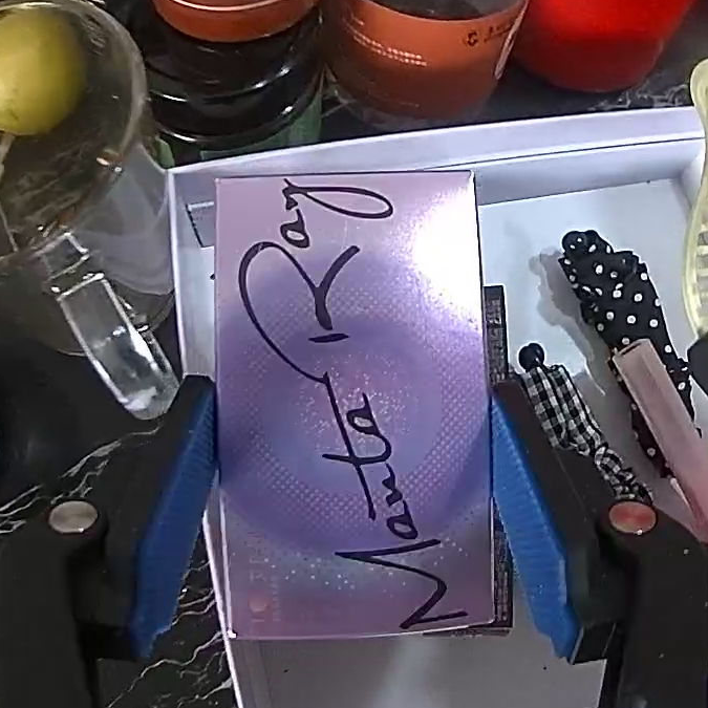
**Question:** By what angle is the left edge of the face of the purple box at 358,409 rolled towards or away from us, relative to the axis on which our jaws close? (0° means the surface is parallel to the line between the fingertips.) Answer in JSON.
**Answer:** {"direction": "towards", "degrees": 2}

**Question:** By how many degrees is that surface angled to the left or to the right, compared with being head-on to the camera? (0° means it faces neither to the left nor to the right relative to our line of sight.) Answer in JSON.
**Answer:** {"direction": "right", "degrees": 4}

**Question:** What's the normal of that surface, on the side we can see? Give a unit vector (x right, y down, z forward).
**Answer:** (0.06, -0.05, -1.00)

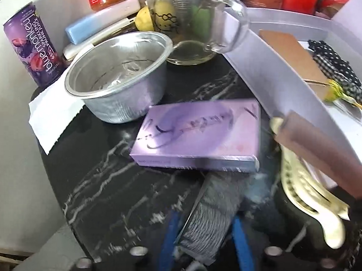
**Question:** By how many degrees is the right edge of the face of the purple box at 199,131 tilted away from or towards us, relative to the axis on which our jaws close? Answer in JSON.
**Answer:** {"direction": "towards", "degrees": 14}

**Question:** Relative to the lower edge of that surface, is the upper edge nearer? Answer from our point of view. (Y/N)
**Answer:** N

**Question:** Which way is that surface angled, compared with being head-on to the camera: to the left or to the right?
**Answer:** Left

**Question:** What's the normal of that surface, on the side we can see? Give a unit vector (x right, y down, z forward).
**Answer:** (-0.32, -0.58, -0.75)

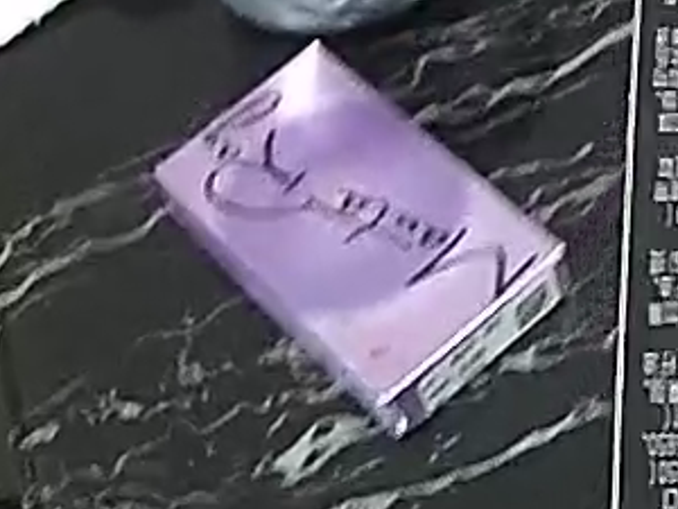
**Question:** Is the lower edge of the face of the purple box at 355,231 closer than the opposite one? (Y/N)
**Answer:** Y

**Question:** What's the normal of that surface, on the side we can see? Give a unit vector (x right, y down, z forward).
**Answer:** (-0.25, -0.53, -0.81)

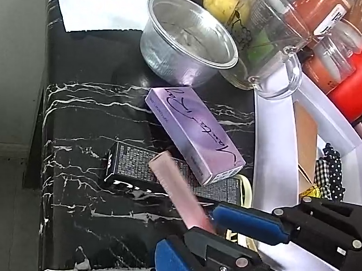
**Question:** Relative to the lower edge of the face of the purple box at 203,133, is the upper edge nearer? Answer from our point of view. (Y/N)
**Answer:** N

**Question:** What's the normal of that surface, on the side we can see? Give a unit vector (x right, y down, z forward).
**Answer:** (0.49, -0.64, -0.60)

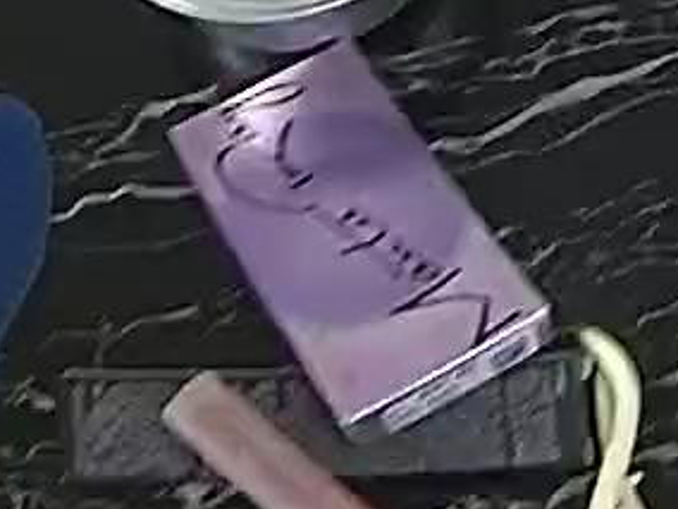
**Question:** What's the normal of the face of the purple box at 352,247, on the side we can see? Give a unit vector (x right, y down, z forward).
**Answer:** (-0.16, -0.44, -0.88)

